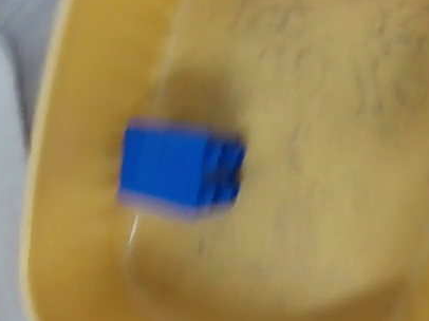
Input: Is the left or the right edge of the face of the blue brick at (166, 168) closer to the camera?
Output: Right.
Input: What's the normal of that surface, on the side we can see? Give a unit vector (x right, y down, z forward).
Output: x=-0.45, y=0.04, z=-0.89
